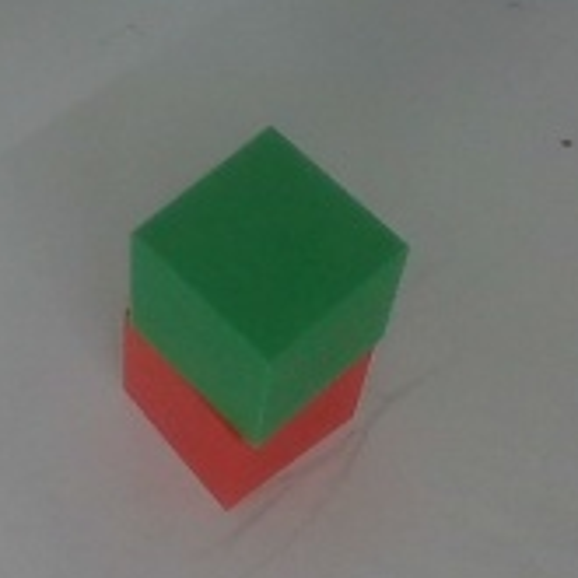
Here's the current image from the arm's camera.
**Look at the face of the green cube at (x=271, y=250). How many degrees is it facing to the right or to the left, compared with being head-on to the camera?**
1° right.

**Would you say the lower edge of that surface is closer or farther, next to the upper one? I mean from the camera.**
Closer.

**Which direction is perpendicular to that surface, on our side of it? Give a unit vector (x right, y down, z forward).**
[0.03, -0.38, -0.93]

